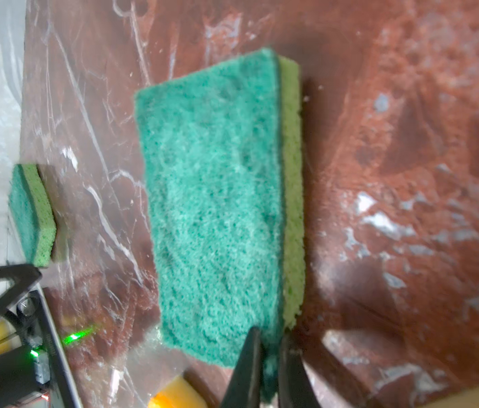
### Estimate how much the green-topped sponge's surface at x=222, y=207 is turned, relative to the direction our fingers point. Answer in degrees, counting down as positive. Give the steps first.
Normal (right, down, forward): x=-0.58, y=0.10, z=-0.81
Fingers: x=0.09, y=-0.44, z=0.89
Result: -20

